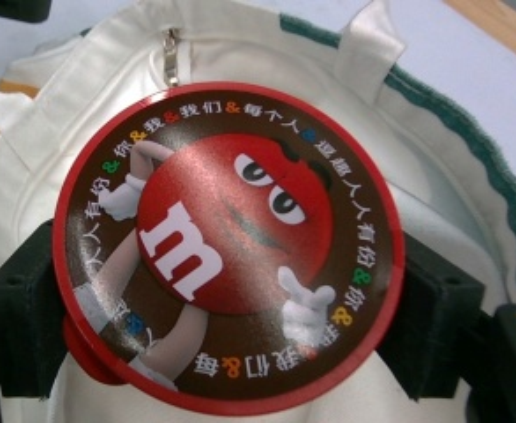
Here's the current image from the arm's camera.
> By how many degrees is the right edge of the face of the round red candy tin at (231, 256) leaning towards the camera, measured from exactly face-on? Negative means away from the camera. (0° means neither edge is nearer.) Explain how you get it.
Normal (right, down, forward): (0.19, -0.34, -0.92)
Result: -8
